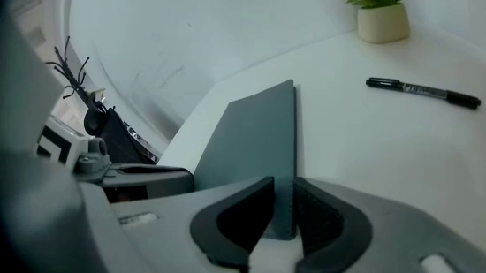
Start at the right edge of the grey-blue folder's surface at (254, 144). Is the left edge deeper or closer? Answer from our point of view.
deeper
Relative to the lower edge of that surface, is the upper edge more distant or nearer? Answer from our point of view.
more distant
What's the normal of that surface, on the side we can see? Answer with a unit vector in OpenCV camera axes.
(-0.59, -0.57, -0.57)
